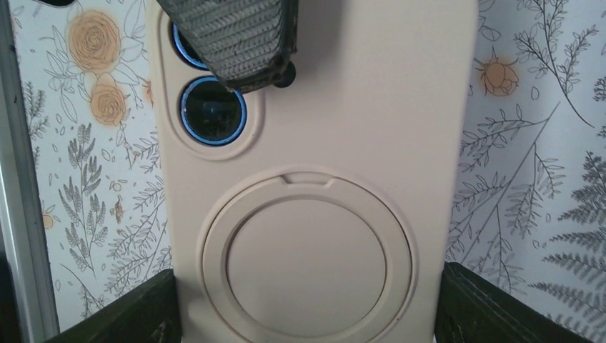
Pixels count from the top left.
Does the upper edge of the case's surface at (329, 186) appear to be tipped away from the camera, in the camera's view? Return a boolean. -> false
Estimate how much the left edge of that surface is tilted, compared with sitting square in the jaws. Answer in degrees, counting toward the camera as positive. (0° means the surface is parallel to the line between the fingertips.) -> 0
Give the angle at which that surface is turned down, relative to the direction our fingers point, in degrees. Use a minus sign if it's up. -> -12
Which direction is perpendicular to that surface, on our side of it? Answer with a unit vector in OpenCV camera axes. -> (-0.03, 0.22, -0.97)
